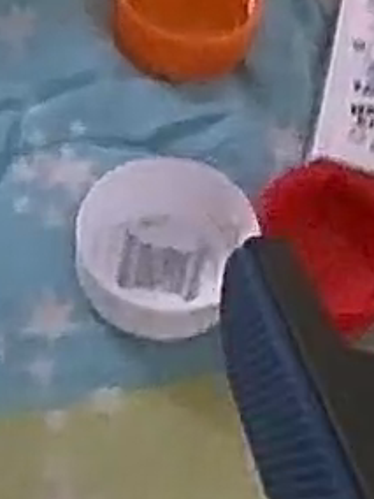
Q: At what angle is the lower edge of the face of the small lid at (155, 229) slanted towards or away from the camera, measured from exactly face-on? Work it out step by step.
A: Normal (right, down, forward): x=0.14, y=-0.52, z=-0.84
Result: 33° towards the camera
